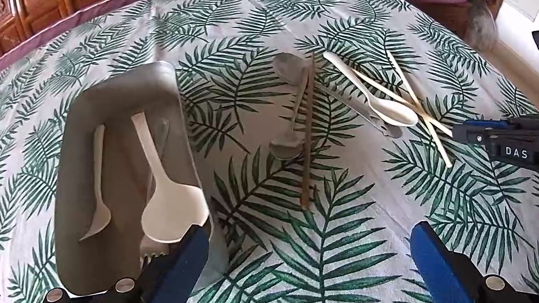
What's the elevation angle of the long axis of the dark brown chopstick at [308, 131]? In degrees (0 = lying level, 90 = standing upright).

3 degrees

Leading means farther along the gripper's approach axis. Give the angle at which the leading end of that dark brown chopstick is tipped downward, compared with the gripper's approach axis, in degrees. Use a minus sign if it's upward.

-40

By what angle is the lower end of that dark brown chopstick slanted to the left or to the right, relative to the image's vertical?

3 degrees to the left

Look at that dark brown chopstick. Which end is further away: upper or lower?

the upper end

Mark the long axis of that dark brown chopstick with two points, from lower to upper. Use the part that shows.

[304, 209] and [312, 53]

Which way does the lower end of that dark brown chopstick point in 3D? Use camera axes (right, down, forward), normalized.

[-0.12, 0.82, -0.56]

